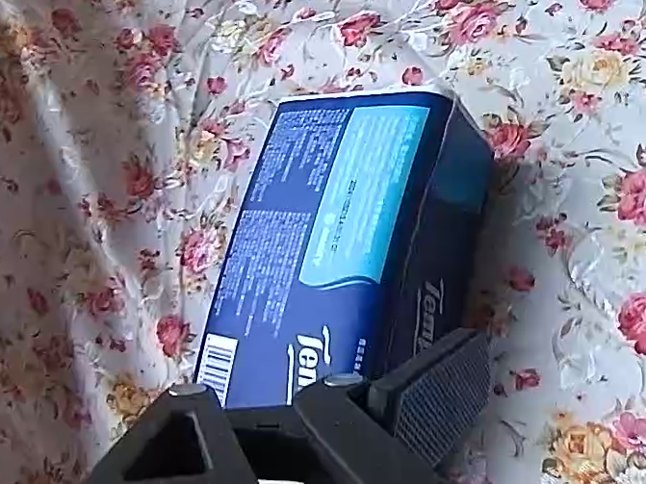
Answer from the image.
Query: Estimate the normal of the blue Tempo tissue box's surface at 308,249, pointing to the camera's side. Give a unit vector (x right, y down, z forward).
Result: x=-0.58, y=-0.39, z=-0.72
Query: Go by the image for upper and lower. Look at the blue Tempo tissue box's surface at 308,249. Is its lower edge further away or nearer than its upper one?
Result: nearer
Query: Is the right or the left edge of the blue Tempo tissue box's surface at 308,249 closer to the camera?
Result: the right edge
